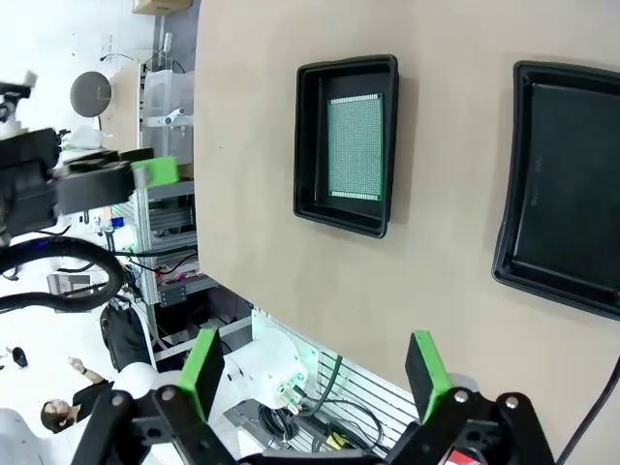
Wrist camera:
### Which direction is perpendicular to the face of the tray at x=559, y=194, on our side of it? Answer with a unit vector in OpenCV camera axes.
[-0.70, 0.17, -0.69]

